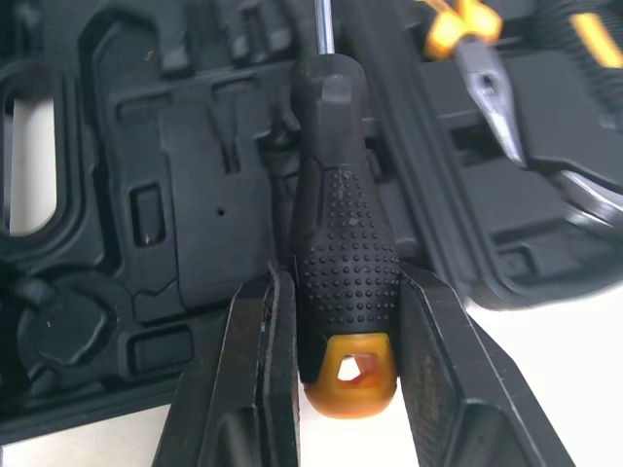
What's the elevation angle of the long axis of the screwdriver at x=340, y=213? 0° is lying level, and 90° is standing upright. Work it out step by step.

Ends: upper x=319, y=0; lower x=360, y=417
Axis, lower to upper (right, down, forward): [-0.07, -0.96, 0.25]
Up: [-0.06, -0.34, -0.94]
Result: 5°

